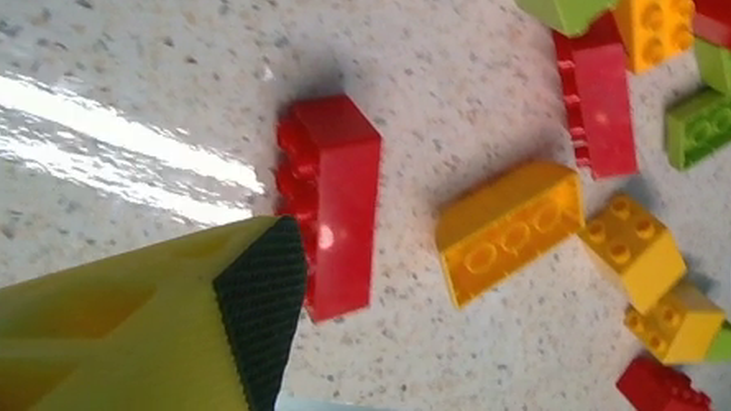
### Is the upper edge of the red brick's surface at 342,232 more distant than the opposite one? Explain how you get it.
Normal (right, down, forward): (0.37, 0.54, -0.76)
Result: No

